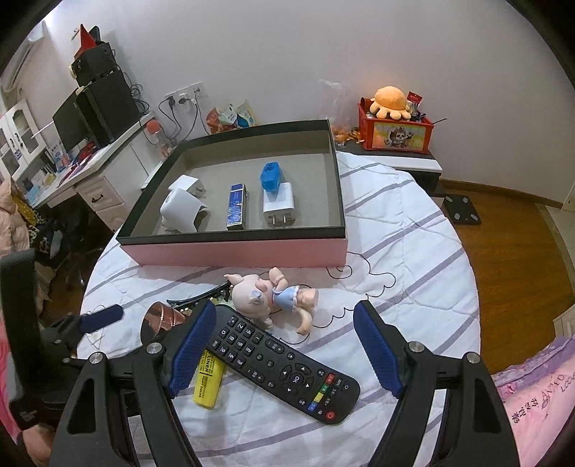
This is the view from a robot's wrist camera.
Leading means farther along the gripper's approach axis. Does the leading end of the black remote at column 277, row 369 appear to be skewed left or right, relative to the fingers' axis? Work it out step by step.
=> Ends: left column 205, row 318; right column 353, row 409
Axis, right to left (right, down, forward): (-0.85, -0.43, 0.31)
Fingers: (-0.02, -0.20, 0.98)
Result: Left.
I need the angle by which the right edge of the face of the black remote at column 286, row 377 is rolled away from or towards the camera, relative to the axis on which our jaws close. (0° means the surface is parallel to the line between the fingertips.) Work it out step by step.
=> Normal (right, down, forward): (0.00, -0.59, -0.81)
Line between the fingertips: (1.00, 0.00, 0.02)
Result: Towards the camera by 1 deg.
